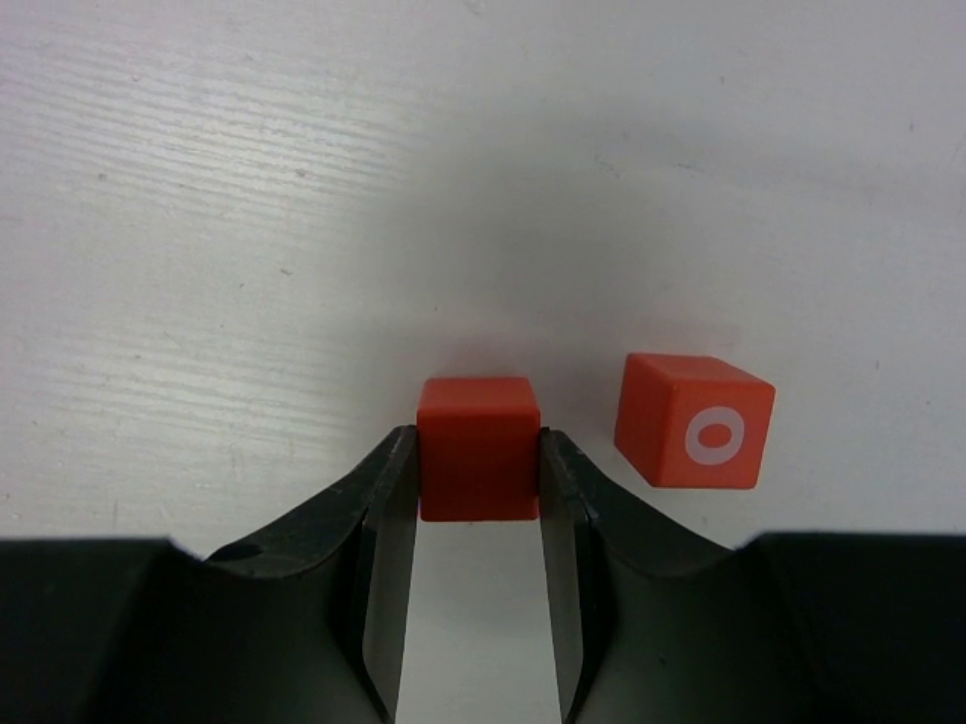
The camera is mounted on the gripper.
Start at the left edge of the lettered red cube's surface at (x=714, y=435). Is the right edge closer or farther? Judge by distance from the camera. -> farther
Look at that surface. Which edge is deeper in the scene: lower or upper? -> the lower edge
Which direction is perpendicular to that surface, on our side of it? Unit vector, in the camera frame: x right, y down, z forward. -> (0.12, 0.25, -0.96)
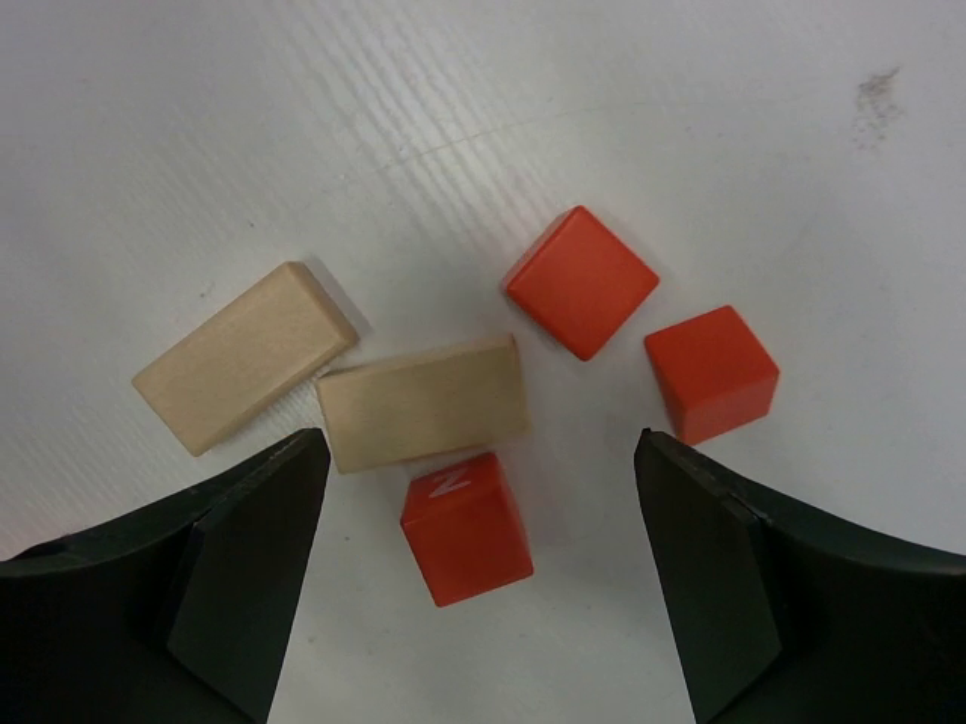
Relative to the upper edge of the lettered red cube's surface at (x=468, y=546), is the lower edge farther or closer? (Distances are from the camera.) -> farther
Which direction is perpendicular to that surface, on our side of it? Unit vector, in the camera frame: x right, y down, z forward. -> (0.03, 0.15, -0.99)
